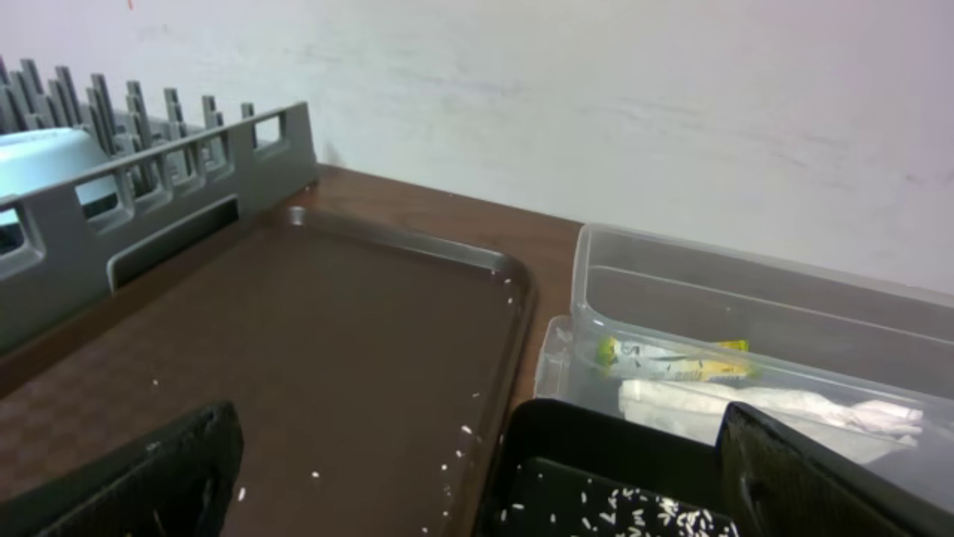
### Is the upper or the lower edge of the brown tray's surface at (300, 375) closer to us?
Lower

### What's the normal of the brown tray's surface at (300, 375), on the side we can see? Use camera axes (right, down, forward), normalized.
(0.13, -0.85, -0.51)

